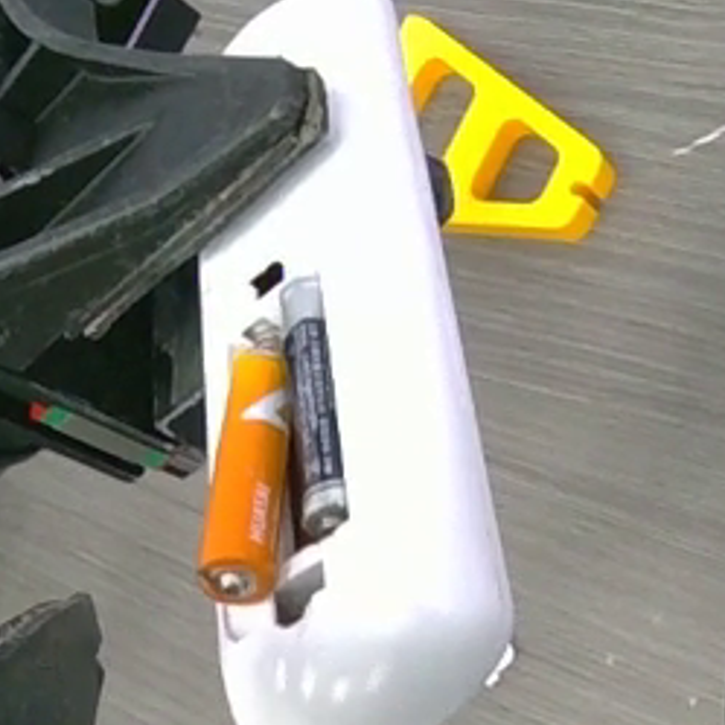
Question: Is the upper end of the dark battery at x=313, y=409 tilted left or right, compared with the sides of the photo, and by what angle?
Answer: left by 6 degrees

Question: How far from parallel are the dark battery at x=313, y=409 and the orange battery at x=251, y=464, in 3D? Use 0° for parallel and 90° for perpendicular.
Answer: 8 degrees

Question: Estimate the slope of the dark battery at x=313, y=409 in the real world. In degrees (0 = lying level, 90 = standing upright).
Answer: 12 degrees

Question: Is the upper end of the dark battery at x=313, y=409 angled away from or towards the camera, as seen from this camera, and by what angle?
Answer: away by 37 degrees

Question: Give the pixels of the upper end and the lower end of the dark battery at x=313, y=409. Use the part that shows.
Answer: x=299, y=277 and x=327, y=539

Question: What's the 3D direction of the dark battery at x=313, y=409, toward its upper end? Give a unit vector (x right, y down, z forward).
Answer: [-0.10, -0.78, 0.62]

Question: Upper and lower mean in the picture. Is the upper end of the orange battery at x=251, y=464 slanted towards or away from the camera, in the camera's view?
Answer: away

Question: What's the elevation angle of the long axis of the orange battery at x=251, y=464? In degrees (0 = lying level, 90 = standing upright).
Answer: 19 degrees

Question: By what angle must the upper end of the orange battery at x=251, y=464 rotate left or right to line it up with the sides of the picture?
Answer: turn it left by 6 degrees

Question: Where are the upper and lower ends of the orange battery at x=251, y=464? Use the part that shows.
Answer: x=266, y=324 and x=237, y=604

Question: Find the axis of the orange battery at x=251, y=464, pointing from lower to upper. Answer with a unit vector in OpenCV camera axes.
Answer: [0.04, -0.76, 0.65]

